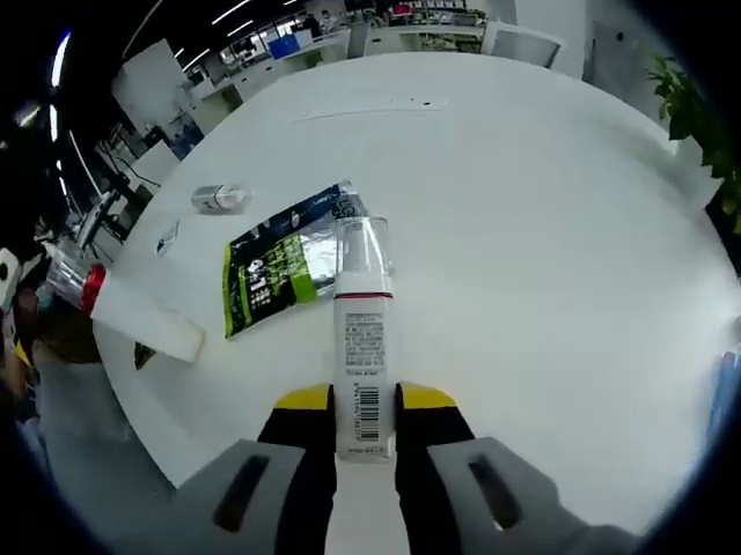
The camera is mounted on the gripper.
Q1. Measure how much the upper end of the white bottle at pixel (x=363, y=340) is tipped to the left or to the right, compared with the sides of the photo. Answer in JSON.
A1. {"direction": "none", "degrees": 0}

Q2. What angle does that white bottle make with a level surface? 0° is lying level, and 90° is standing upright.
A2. 11 degrees

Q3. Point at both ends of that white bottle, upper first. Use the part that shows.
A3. (x=362, y=217) and (x=364, y=460)

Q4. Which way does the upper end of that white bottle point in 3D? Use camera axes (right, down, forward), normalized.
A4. (-0.01, -0.95, 0.30)

